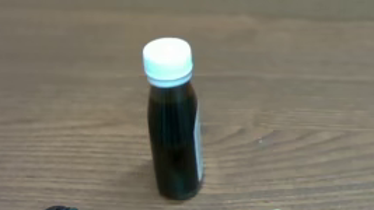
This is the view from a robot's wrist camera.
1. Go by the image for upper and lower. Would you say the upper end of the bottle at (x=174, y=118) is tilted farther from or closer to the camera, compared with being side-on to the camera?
Closer.
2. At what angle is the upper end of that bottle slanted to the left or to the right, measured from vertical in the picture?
Left by 6°.
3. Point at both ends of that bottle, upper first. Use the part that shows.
(x=166, y=38) and (x=182, y=199)
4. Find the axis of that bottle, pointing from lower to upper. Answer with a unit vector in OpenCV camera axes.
(-0.08, -0.89, -0.46)
